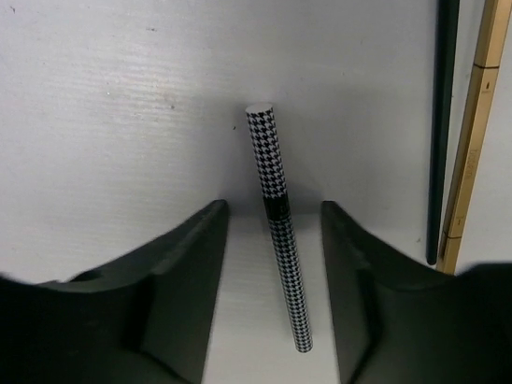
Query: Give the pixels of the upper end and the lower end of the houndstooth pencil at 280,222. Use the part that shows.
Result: 257,103 and 305,352
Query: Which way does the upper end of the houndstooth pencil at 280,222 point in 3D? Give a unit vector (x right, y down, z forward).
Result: x=-0.18, y=-0.82, z=-0.54
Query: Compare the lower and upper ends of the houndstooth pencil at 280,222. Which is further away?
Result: The lower end.
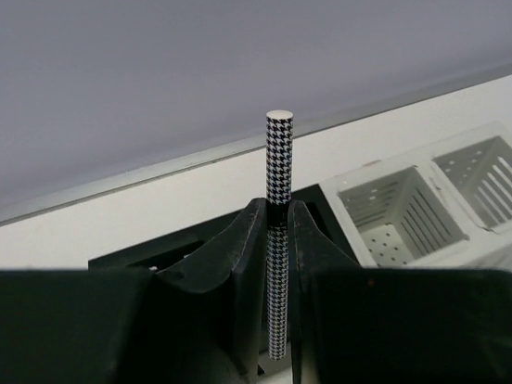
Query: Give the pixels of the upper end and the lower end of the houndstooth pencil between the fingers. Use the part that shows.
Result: 280,110 and 276,359
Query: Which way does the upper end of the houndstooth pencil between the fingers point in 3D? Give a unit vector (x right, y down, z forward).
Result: x=-0.02, y=-0.87, z=-0.49
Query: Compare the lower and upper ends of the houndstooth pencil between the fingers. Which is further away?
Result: The lower end.
